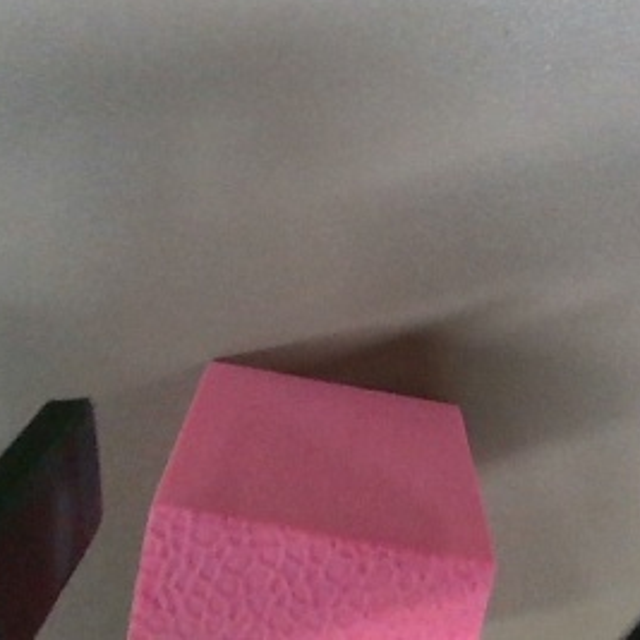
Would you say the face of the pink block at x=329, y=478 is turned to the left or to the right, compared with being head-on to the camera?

right

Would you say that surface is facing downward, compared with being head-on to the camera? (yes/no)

no

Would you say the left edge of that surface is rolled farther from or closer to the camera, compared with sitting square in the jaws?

closer

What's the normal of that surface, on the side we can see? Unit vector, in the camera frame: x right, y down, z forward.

[0.15, -0.90, -0.41]

